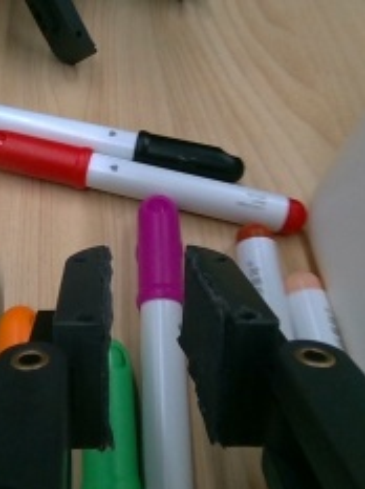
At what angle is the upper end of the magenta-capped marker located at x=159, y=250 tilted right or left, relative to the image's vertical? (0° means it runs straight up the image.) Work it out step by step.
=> Ends: upper x=159, y=196; lower x=159, y=305
Result: 0°
